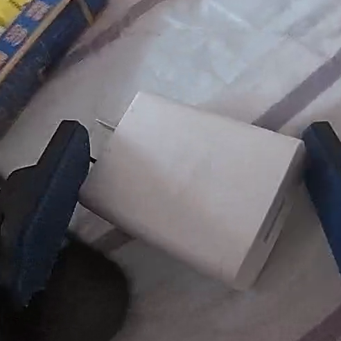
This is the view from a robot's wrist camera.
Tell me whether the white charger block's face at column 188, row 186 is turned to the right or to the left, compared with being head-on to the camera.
To the left.

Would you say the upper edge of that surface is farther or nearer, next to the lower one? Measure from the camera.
Farther.

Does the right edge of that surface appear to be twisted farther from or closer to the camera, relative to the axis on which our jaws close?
Closer to the camera.

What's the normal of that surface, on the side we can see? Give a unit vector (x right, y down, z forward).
(-0.32, -0.33, -0.89)

